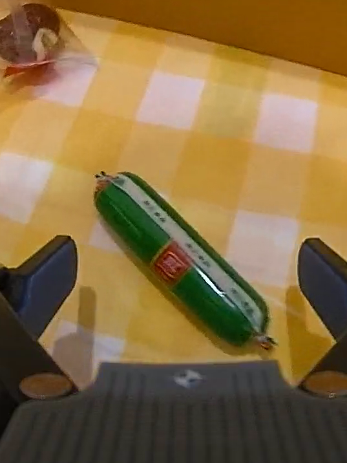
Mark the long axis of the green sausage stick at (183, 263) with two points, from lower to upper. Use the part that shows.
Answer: (270, 349) and (99, 174)
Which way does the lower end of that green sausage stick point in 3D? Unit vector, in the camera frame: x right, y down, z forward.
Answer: [0.67, 0.69, -0.28]
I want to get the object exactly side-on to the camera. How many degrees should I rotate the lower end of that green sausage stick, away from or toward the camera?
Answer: Turn it 13 degrees away from the camera
